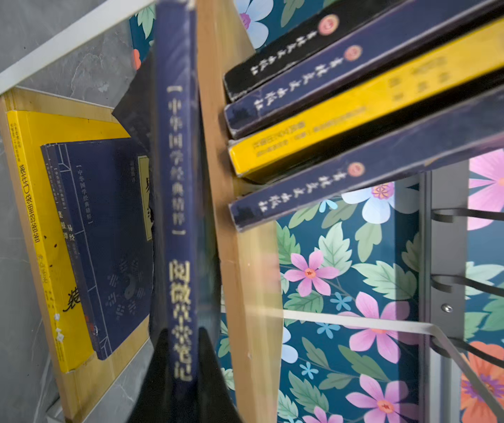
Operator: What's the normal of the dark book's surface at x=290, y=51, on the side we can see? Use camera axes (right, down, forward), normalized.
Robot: (-0.16, 0.08, -0.98)
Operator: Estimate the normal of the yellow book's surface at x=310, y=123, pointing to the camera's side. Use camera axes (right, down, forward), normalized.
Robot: (-0.06, 0.22, -0.97)
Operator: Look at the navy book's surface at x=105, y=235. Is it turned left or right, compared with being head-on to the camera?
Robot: right
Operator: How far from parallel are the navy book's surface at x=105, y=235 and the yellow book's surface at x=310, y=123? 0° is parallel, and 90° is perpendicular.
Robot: 80 degrees
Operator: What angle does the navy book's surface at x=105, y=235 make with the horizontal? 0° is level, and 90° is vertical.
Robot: 5 degrees
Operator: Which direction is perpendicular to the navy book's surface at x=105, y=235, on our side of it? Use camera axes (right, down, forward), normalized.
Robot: (0.97, -0.02, -0.24)
